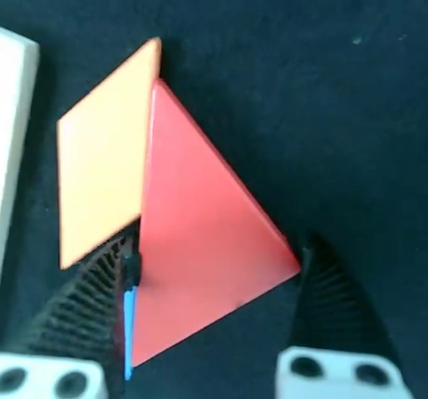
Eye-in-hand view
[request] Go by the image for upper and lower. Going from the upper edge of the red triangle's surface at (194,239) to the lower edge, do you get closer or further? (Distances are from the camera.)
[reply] Further
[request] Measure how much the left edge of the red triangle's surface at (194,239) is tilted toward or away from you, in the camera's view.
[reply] 5° away from me
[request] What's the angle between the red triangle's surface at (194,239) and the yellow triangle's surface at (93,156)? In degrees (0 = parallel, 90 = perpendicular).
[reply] 9°
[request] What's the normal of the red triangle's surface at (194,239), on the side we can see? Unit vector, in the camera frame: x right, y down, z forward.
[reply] [-0.02, 0.41, -0.91]
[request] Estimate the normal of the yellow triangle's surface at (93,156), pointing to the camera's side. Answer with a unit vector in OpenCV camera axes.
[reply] [-0.16, 0.37, -0.92]
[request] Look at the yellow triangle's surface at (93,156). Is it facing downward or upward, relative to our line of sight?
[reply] Downward
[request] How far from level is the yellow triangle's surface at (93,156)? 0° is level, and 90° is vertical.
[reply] 13°
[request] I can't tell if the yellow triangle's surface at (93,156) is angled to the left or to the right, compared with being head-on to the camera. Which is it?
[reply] To the left
